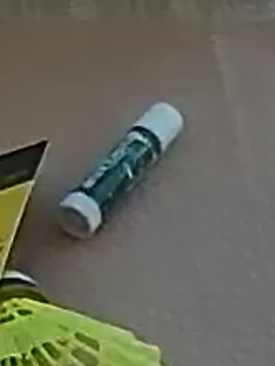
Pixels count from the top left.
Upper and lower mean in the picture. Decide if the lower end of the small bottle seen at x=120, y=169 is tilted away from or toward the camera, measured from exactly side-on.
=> toward the camera
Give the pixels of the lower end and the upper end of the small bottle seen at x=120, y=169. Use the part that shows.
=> x=63, y=231 and x=177, y=108
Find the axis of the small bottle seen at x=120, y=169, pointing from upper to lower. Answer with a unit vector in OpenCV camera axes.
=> [-0.51, 0.57, -0.65]
